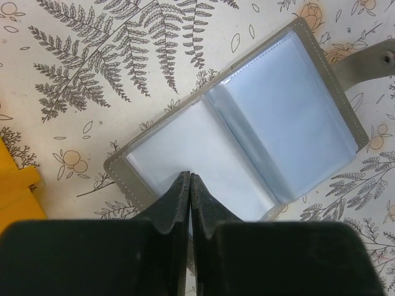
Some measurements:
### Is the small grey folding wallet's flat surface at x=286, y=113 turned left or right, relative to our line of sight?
Right

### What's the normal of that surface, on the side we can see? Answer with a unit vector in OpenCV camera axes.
[0.10, 0.11, -0.99]

